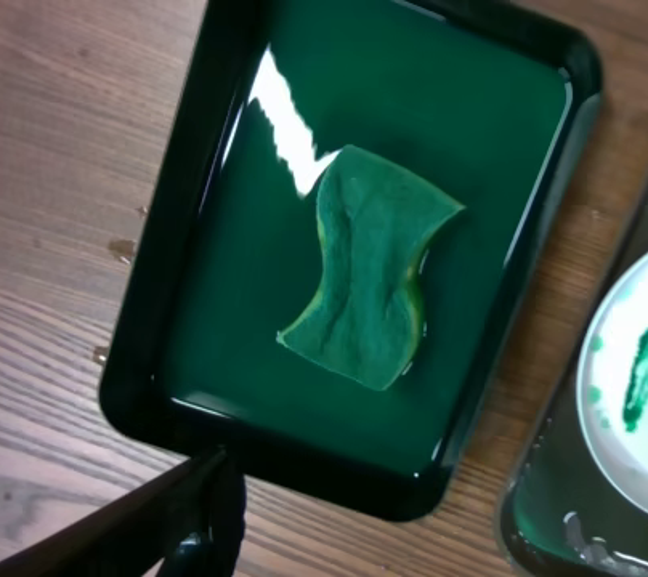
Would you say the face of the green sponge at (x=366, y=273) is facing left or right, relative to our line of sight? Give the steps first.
Normal (right, down, forward): x=-0.26, y=0.17, z=-0.95
Result: left
